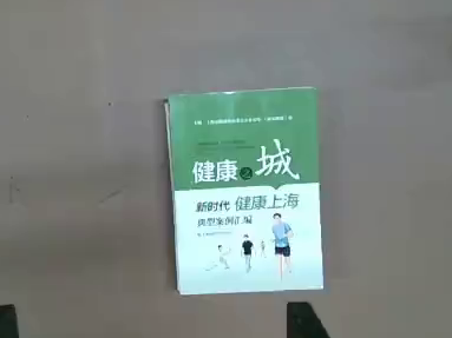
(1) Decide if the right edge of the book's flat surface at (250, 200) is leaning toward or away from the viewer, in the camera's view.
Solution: Away from the viewer
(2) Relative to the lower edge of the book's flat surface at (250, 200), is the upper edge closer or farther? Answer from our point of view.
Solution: Closer
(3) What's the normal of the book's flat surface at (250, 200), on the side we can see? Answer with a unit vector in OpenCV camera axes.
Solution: (0.11, 0.11, -0.99)
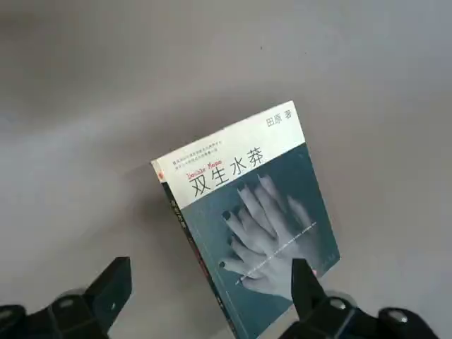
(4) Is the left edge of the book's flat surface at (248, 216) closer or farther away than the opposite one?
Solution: Closer
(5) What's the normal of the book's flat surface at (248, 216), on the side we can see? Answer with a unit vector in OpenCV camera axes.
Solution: (0.47, 0.00, -0.88)
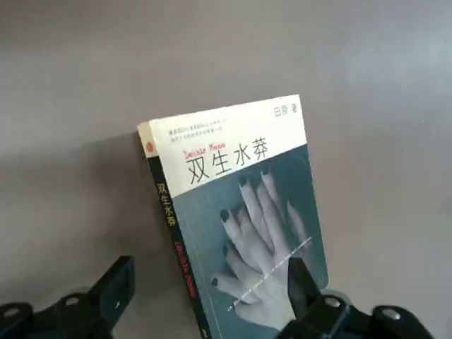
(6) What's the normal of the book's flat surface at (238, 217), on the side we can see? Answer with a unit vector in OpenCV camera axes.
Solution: (0.67, -0.05, -0.74)
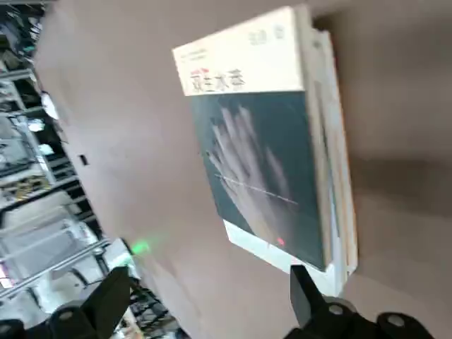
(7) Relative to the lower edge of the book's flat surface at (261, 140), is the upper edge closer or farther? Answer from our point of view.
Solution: Closer
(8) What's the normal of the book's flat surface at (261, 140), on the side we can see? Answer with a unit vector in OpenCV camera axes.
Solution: (-0.79, 0.40, -0.47)
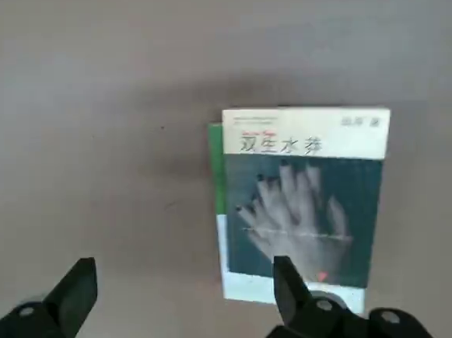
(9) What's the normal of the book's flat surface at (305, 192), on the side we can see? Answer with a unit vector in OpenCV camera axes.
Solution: (-0.20, 0.34, -0.92)
